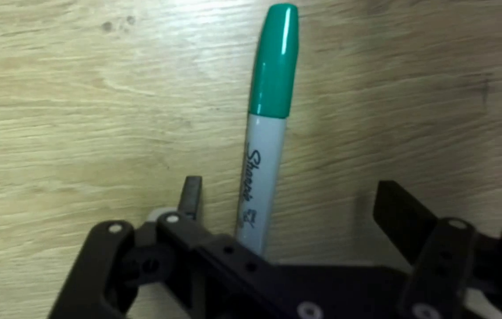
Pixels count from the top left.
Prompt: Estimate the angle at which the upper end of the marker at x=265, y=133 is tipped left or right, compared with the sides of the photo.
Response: right by 8 deg

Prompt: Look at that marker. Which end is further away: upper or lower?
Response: the lower end

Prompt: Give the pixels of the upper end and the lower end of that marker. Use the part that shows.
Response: x=284, y=3 and x=247, y=252

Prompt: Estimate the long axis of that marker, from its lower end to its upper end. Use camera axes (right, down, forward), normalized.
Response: (0.14, -0.97, -0.21)

